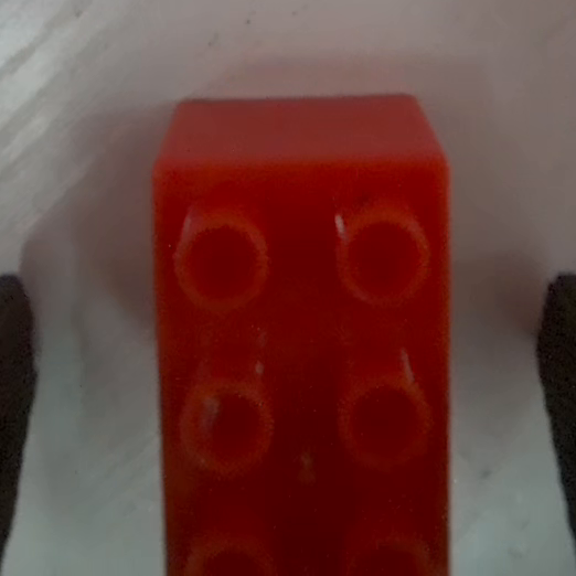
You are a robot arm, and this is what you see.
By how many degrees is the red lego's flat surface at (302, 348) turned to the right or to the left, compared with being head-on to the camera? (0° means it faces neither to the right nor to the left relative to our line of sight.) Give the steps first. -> Normal (right, down, forward): x=0.03, y=0.51, z=-0.86
Result: 3° right
